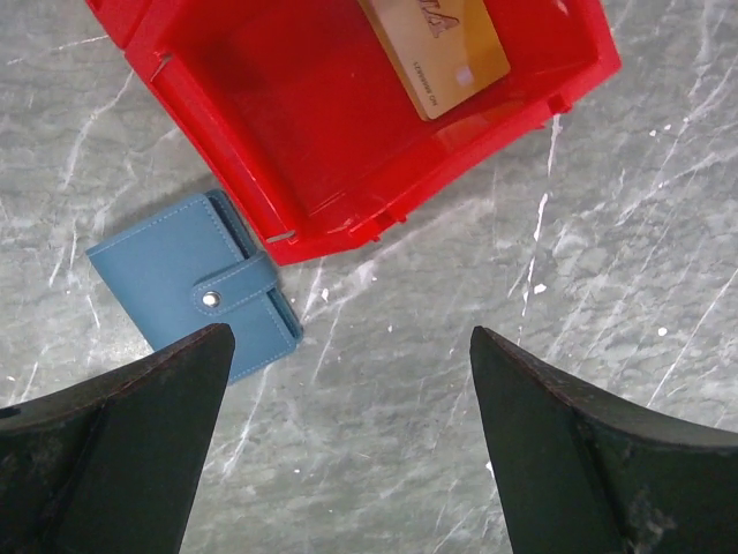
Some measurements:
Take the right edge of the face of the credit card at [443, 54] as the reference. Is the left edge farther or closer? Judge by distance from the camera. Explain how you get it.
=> Normal (right, down, forward): [0.17, 0.30, -0.94]
Result: Closer
